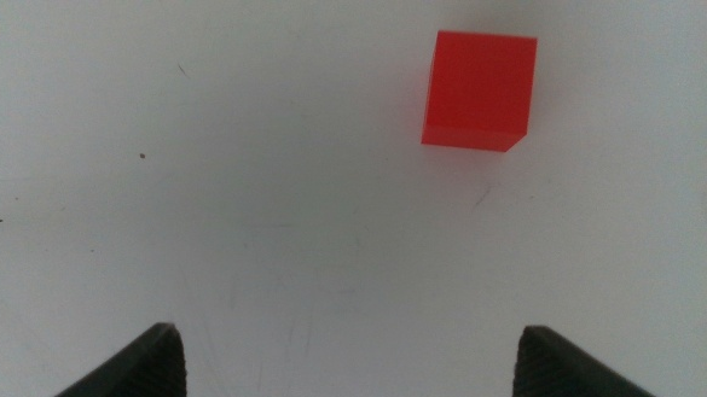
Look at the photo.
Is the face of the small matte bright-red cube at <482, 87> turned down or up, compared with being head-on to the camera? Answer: up
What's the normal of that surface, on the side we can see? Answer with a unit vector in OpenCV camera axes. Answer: [-0.08, -0.07, -0.99]
